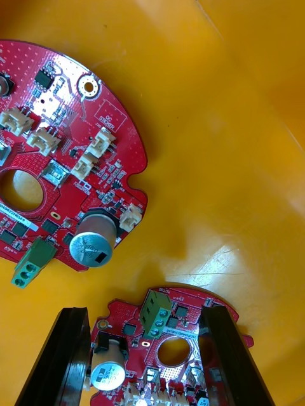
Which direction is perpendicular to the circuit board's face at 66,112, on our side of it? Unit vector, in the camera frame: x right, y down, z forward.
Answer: x=0.00, y=0.45, z=-0.90
